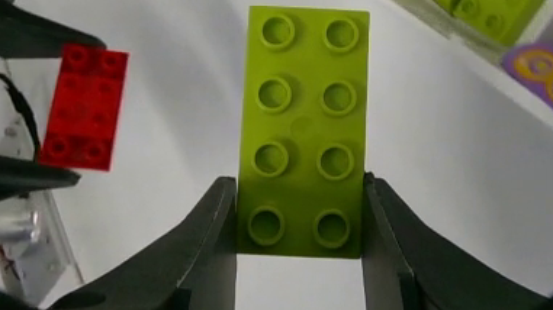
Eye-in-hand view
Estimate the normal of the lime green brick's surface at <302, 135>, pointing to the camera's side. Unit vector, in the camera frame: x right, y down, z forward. x=-0.03, y=-0.09, z=-1.00
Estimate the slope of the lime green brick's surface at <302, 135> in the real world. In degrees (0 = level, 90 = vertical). 41°
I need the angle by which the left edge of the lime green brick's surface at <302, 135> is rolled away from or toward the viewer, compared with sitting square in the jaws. 1° toward the viewer
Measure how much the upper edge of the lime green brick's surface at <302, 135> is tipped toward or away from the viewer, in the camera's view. 7° away from the viewer
